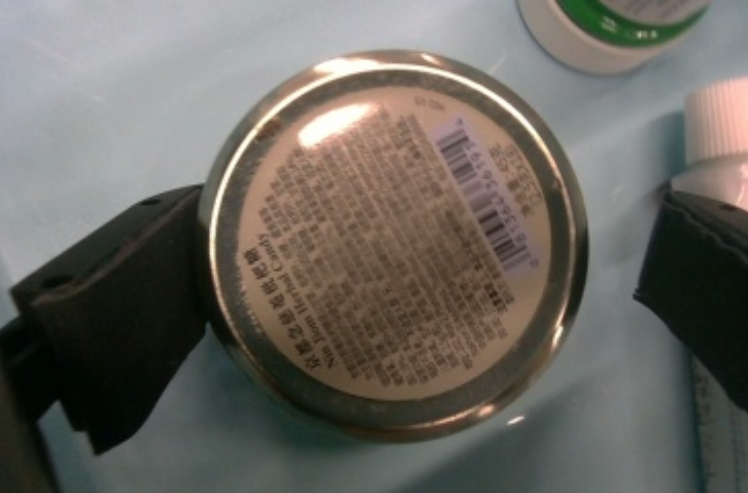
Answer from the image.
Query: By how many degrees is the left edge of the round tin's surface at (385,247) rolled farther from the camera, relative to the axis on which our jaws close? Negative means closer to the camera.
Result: -5
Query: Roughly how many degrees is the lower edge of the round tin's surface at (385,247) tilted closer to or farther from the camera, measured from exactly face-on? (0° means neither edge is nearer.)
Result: 0°.
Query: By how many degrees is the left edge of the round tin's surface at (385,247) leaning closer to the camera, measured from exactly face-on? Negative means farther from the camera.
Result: 4
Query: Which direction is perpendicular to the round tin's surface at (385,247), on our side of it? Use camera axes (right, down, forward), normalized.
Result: [0.04, 0.00, -1.00]
